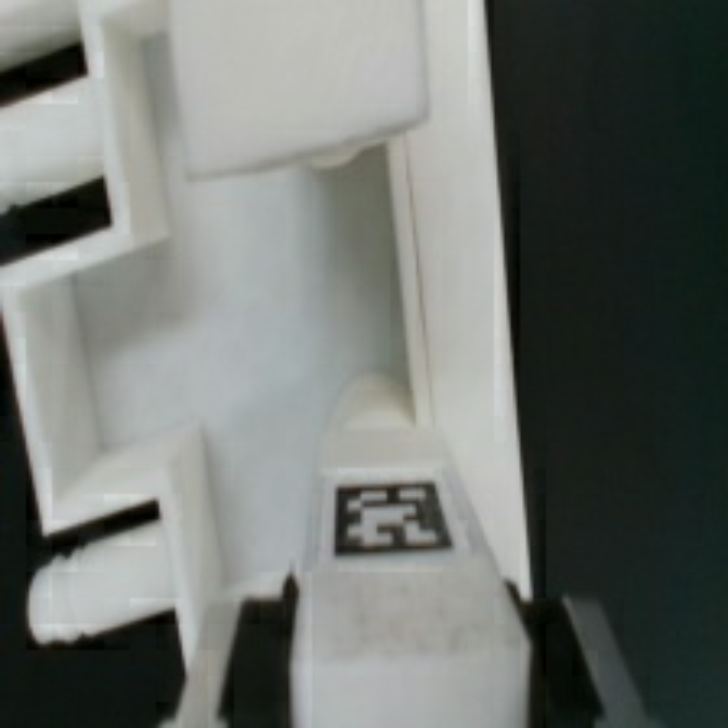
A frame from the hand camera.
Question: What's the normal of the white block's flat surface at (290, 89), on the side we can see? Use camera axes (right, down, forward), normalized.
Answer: x=-0.03, y=0.24, z=-0.97

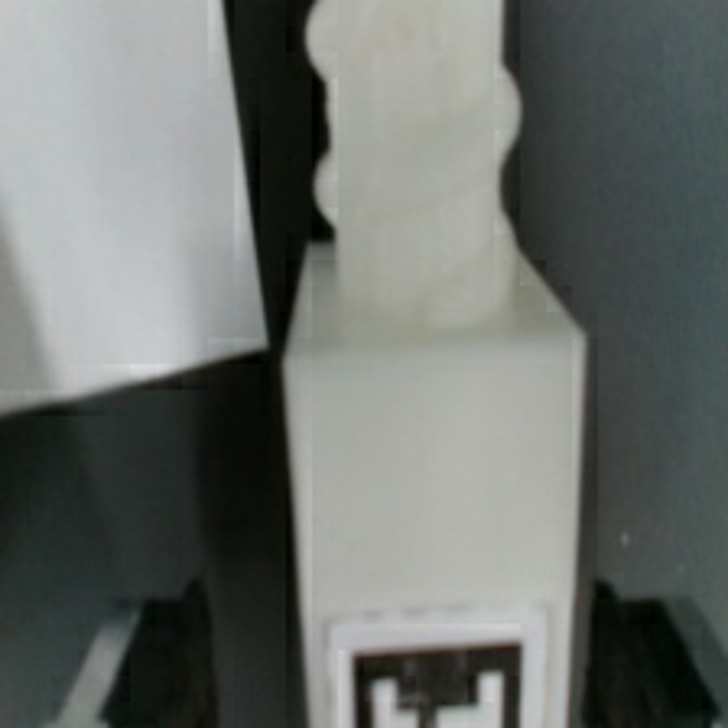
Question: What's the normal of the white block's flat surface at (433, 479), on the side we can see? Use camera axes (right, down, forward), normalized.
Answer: x=0.01, y=0.33, z=-0.94

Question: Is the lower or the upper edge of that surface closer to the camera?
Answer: upper

